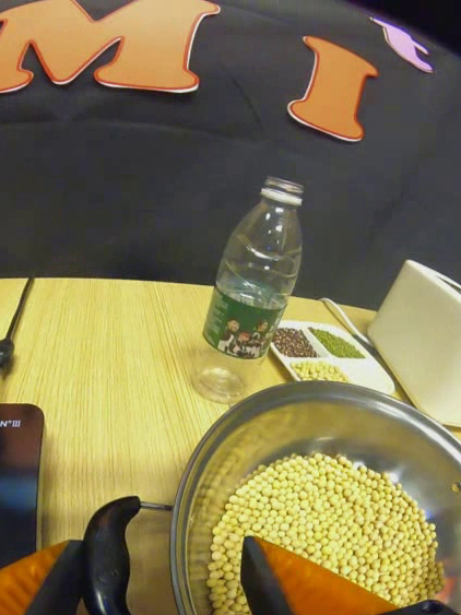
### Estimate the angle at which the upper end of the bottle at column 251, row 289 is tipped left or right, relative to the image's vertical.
18° right.

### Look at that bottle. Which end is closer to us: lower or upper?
Upper.

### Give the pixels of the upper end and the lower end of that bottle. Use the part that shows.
column 284, row 180 and column 212, row 399

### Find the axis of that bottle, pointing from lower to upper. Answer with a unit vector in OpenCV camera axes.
[0.27, -0.92, -0.28]

